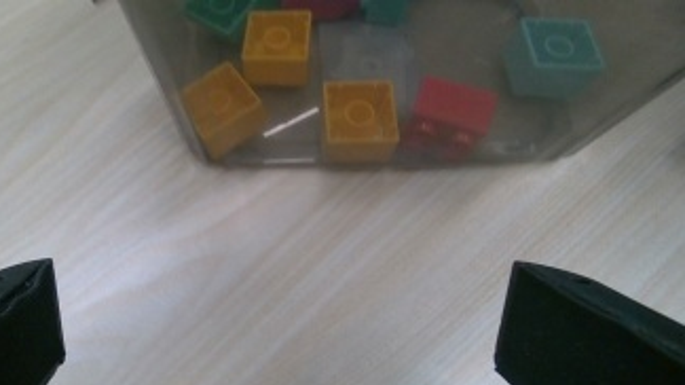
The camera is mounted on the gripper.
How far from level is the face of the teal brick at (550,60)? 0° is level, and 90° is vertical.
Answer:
84 deg
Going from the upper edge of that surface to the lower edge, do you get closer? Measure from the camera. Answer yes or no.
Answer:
no
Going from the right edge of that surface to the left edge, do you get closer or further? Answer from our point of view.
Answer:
closer
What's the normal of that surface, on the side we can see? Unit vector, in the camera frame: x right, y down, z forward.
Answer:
(0.09, 0.92, -0.38)
